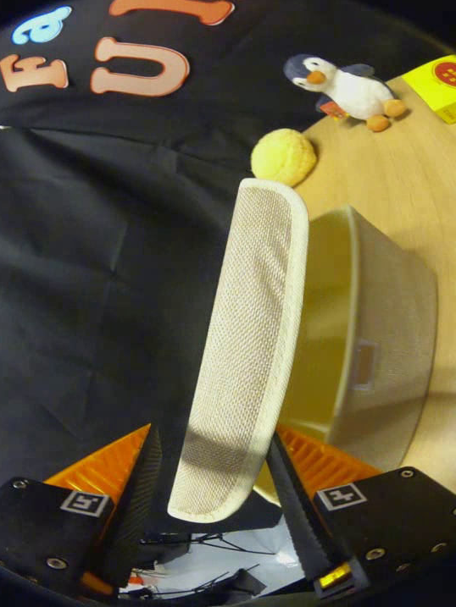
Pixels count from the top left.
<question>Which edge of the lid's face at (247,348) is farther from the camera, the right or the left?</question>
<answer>the left edge</answer>
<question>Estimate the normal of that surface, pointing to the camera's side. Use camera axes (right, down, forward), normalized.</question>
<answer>(-0.22, -0.18, -0.96)</answer>
